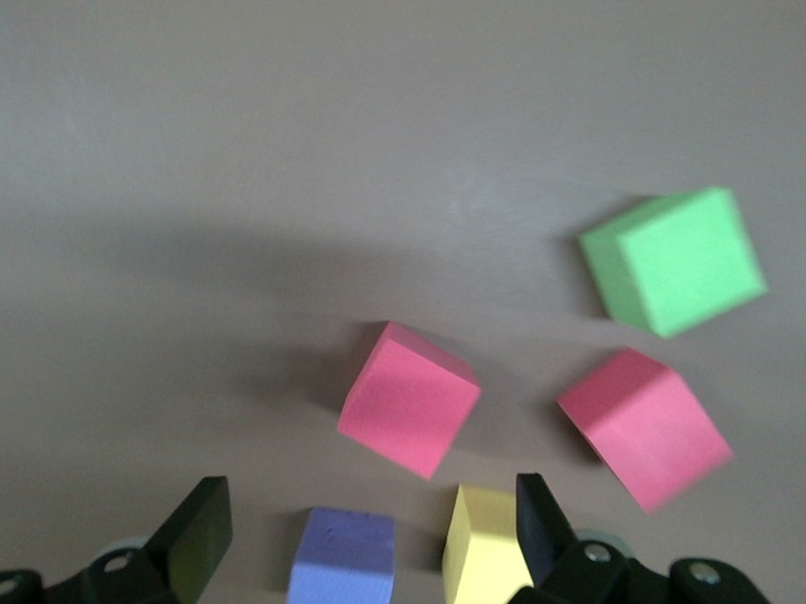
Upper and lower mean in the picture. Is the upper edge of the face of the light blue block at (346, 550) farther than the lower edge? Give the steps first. Normal (right, down, forward): [0.17, -0.97, -0.17]
Result: Yes.
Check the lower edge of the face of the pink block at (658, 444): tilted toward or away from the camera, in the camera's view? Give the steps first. Normal (right, down, forward): [0.00, 0.11, -0.99]
Result: Away.
